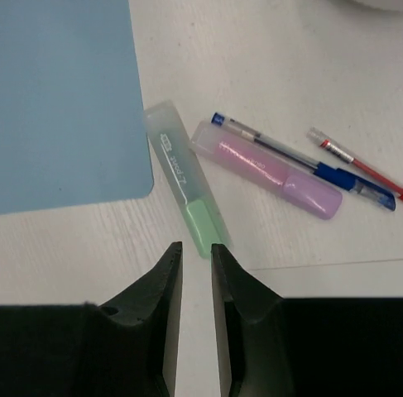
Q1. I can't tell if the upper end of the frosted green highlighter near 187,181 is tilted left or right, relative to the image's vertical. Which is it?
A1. Left.

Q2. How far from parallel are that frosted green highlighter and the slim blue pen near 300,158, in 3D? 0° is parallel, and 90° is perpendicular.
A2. 41 degrees.

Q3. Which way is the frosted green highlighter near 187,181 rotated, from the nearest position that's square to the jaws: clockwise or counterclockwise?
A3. Counterclockwise.

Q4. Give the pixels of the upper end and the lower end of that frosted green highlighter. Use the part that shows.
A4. 154,106 and 219,253

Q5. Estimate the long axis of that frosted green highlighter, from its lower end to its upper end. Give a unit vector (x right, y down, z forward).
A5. [-0.40, -0.91, -0.04]

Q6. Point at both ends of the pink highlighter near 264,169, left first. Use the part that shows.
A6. 194,132 and 338,209

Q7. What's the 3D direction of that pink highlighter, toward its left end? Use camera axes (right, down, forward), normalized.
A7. [-0.88, -0.47, 0.02]

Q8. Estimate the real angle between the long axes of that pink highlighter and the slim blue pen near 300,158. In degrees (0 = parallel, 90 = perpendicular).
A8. 3 degrees.

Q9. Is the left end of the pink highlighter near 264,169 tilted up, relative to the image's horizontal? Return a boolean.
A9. True

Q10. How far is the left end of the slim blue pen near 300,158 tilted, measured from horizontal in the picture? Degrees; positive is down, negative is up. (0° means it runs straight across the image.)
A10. -25

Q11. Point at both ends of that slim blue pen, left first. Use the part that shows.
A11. 212,117 and 397,204

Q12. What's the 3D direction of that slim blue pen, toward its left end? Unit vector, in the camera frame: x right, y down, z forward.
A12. [-0.91, -0.42, 0.00]

